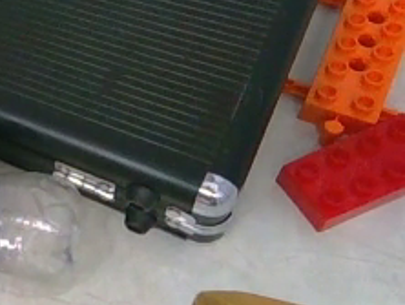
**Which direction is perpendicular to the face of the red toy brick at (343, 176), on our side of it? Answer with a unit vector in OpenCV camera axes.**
(0.13, -0.35, -0.93)

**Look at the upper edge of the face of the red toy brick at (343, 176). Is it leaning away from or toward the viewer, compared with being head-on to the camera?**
away from the viewer

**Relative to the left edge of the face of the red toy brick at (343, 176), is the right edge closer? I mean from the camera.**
no

